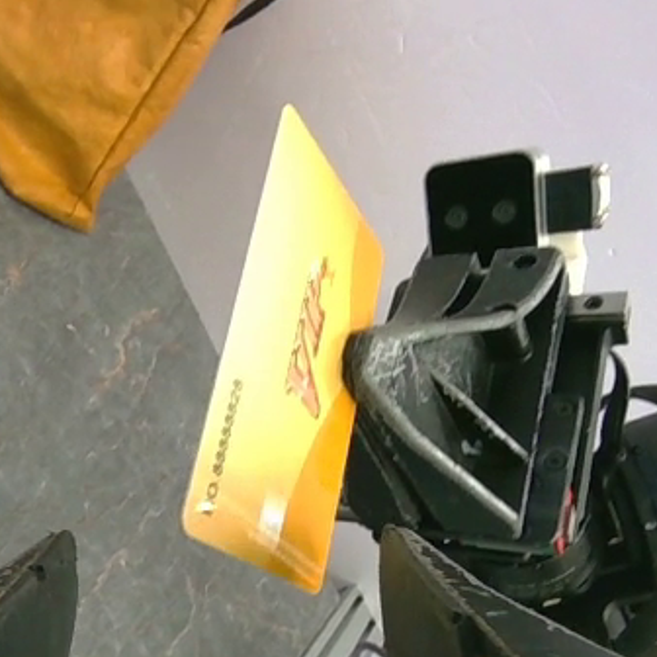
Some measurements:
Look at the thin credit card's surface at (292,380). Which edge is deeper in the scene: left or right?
right
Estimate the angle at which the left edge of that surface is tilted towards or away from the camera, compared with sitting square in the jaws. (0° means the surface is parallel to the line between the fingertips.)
56 deg towards
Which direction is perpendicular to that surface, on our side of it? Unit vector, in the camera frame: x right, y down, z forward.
[0.89, -0.05, -0.46]
